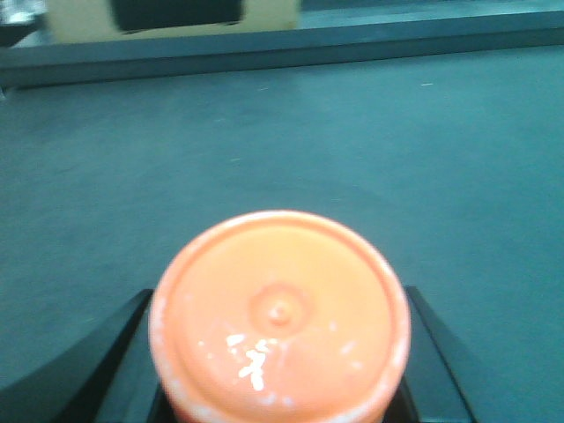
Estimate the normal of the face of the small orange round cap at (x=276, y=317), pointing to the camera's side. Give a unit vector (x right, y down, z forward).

(0.02, -0.66, -0.75)

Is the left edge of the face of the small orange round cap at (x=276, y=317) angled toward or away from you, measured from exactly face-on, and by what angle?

1 deg toward me

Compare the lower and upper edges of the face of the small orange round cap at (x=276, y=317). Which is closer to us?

the lower edge

